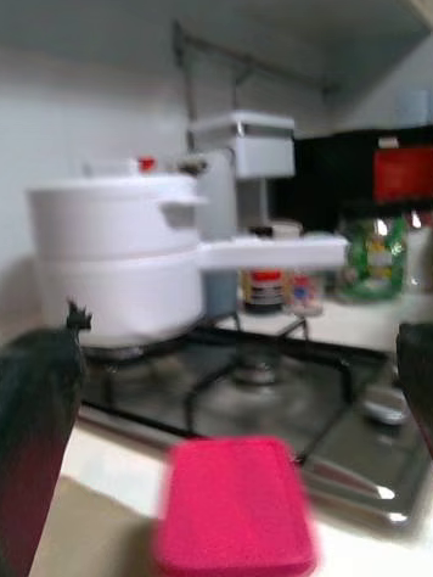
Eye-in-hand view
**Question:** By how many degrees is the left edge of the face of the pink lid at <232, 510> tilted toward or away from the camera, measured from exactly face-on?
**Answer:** Away from the camera by 2 deg

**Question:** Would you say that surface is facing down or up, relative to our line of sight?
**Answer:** Up

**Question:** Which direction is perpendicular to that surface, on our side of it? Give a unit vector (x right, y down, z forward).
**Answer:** x=-0.04, y=-0.96, z=-0.26

